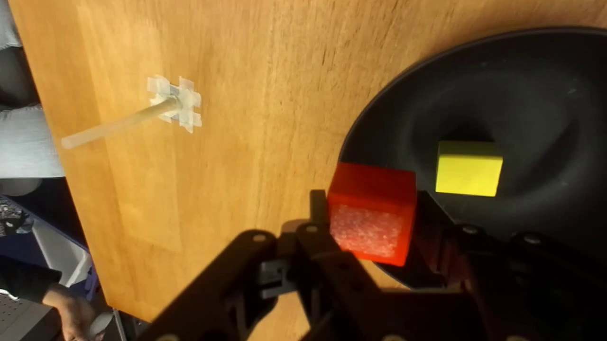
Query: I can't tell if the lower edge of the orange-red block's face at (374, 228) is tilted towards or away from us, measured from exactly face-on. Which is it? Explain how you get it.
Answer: Normal (right, down, forward): (-0.22, 0.47, -0.85)
Result: Away.
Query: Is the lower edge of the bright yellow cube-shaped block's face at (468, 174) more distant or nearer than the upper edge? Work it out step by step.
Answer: Normal (right, down, forward): (-0.28, 0.54, -0.80)
Result: More distant.
